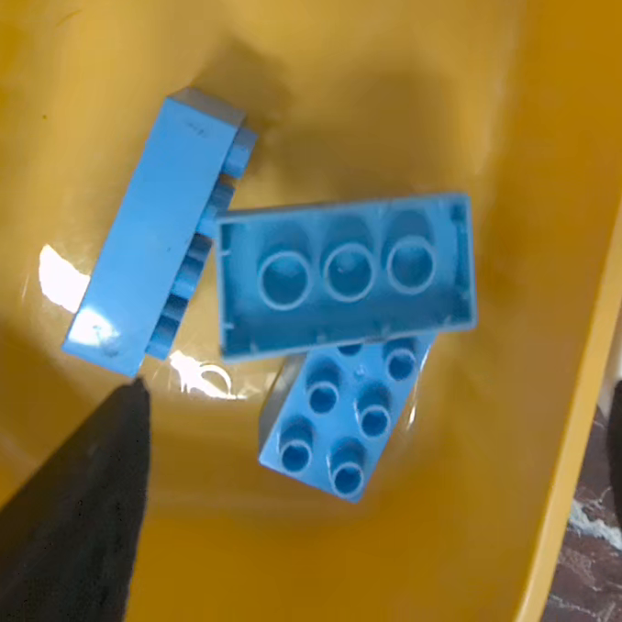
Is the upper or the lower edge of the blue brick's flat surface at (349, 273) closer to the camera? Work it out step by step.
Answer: Normal (right, down, forward): x=0.08, y=0.34, z=-0.94
Result: Upper
